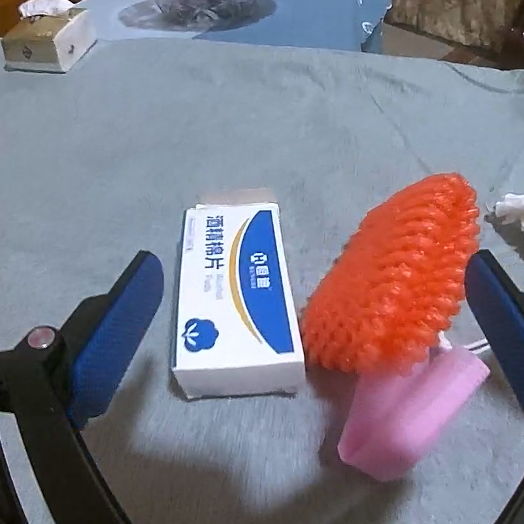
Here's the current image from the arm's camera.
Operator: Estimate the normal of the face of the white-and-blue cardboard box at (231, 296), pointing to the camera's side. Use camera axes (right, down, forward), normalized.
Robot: (-0.04, -0.66, -0.75)
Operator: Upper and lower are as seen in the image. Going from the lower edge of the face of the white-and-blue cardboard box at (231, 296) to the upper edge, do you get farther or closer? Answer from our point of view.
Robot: farther
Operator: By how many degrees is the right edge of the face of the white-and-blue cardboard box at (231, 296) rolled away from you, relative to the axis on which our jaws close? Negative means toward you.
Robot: 2
